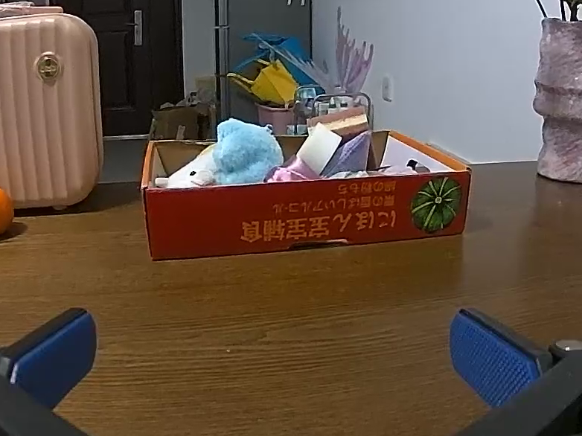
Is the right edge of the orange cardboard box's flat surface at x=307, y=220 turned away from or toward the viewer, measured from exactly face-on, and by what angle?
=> Away from the viewer by 15 deg.
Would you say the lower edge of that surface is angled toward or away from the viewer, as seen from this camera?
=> Away from the viewer.
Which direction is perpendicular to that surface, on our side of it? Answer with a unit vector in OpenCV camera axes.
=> [0.21, 0.37, -0.90]
